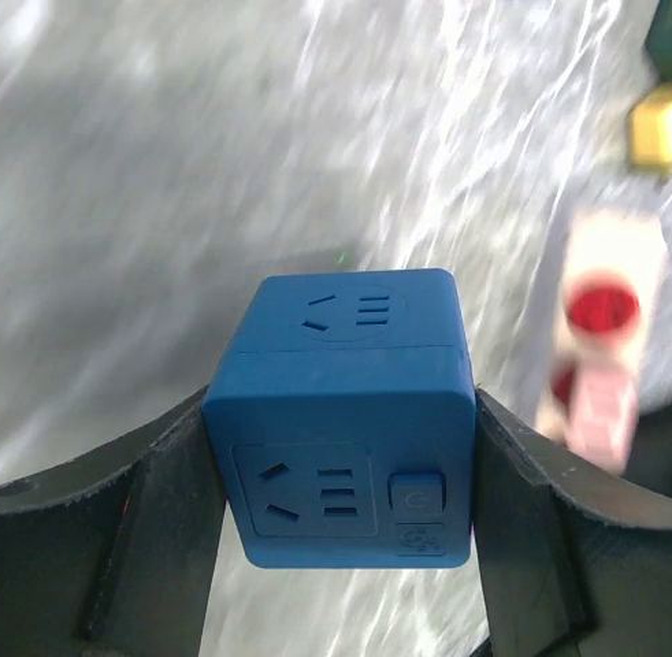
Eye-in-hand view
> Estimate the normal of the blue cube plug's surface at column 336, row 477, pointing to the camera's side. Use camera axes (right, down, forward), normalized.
(-0.13, 0.46, -0.88)
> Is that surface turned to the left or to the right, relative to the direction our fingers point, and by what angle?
4 degrees to the left
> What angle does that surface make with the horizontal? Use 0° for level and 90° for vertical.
46 degrees
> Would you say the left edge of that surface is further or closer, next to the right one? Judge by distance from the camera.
further
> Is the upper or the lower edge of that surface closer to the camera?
the upper edge
